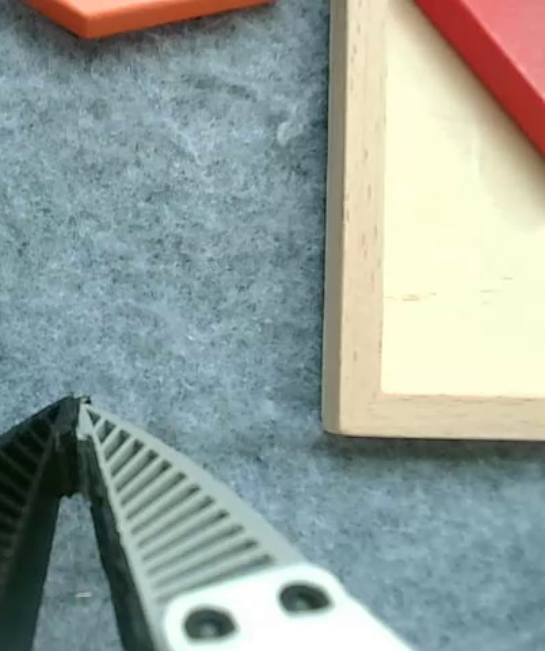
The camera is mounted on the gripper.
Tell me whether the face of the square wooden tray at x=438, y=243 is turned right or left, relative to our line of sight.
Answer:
Right
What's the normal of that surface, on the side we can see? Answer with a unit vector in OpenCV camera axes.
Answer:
x=0.34, y=-0.05, z=-0.94
